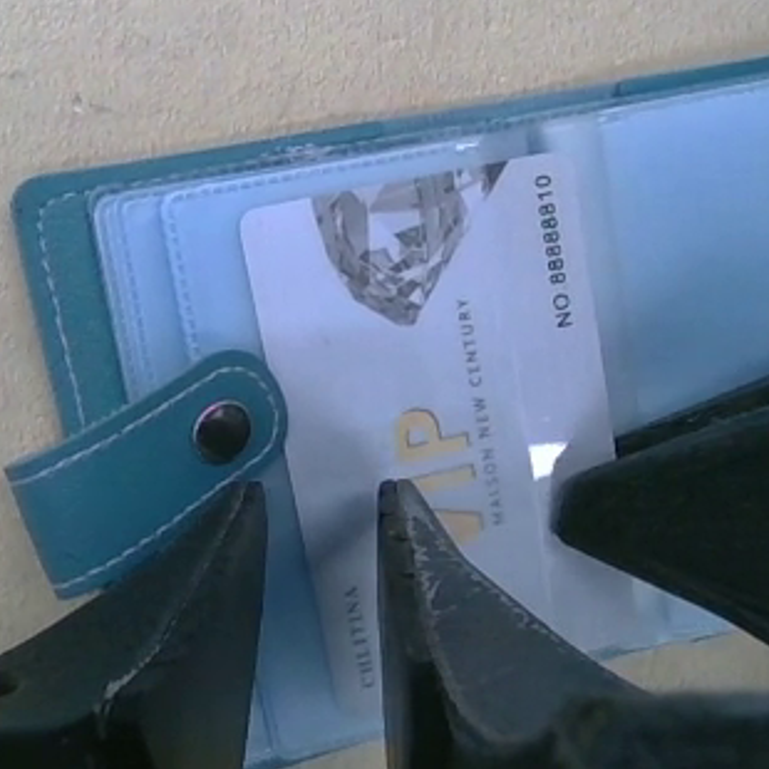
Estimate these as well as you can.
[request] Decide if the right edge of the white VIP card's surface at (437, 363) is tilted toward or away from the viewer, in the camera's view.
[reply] Away from the viewer
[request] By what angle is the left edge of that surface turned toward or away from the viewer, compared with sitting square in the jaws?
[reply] Toward the viewer by 12 degrees
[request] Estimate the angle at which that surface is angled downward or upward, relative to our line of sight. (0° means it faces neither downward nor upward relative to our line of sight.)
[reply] Downward by 9 degrees
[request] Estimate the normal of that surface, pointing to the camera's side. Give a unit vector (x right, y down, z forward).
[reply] x=0.23, y=0.17, z=-0.96
